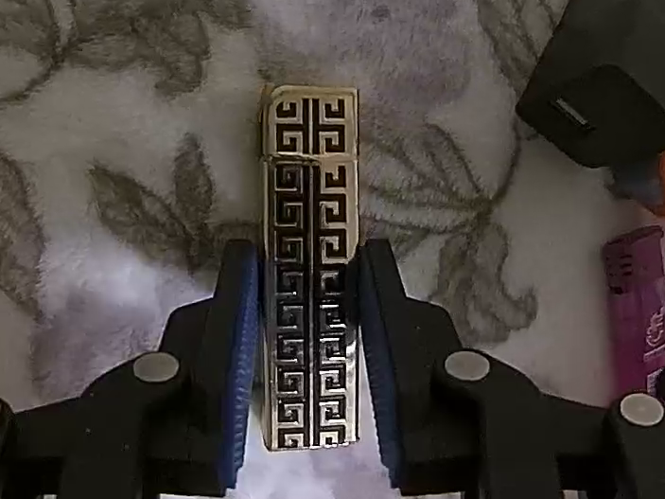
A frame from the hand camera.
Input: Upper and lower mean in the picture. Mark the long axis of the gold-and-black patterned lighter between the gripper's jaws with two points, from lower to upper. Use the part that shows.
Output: (307, 451) and (312, 84)
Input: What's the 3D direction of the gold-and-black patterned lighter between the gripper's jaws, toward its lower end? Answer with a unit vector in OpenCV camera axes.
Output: [-0.01, 0.99, 0.17]
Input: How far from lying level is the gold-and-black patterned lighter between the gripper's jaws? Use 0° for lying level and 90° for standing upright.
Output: 5°
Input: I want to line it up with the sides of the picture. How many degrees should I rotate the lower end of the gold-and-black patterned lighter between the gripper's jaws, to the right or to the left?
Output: turn it 1° to the right
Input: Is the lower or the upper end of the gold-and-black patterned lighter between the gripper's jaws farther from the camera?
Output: the lower end
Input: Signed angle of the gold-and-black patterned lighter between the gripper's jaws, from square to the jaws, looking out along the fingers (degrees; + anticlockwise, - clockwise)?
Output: 0
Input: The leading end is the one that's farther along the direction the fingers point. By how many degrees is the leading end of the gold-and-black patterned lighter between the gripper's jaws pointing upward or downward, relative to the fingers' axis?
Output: 70° upward
